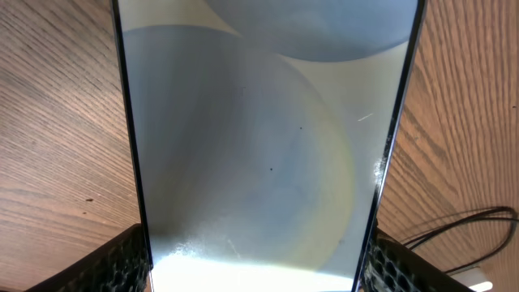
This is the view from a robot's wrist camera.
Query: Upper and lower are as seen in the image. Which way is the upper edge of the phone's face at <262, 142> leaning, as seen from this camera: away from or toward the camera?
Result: toward
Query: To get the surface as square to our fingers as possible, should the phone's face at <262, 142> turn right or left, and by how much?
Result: turn it right by 2 deg
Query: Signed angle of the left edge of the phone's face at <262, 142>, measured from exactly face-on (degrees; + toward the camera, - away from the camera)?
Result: -2
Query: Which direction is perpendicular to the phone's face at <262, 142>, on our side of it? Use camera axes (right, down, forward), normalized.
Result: (-0.04, 0.36, -0.93)
